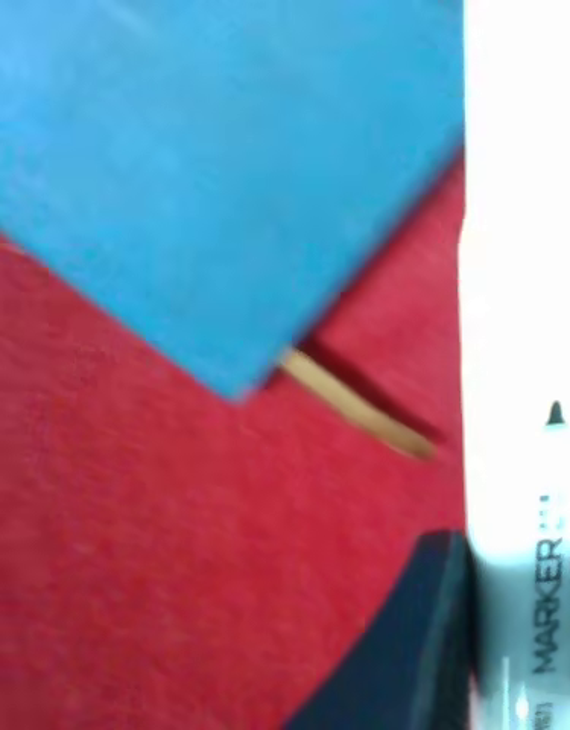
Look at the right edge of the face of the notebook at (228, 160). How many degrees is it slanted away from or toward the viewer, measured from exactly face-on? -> 12° toward
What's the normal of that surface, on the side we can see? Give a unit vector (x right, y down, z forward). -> [-0.14, 0.32, -0.94]
